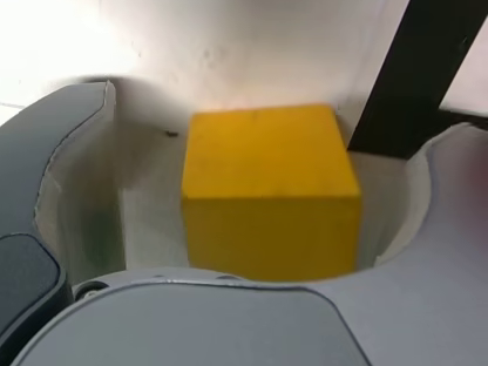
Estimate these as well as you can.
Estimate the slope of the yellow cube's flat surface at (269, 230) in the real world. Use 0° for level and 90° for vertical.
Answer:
5°
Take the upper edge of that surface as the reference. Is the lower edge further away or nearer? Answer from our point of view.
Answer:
further away
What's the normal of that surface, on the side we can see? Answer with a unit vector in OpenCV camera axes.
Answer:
x=-0.01, y=0.56, z=-0.83
